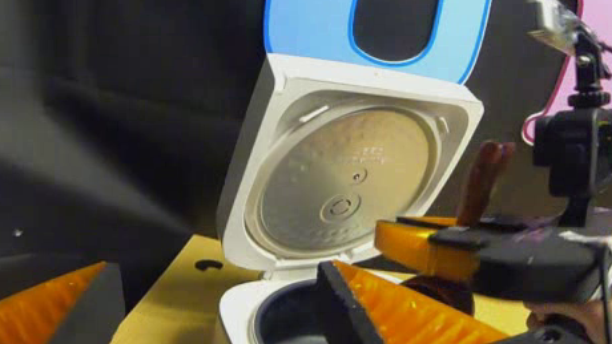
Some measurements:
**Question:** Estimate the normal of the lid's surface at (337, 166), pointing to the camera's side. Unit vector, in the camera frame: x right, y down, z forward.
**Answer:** x=0.37, y=0.63, z=-0.68

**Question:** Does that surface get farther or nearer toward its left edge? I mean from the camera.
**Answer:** nearer

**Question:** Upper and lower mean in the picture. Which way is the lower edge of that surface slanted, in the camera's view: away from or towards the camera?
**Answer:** away from the camera

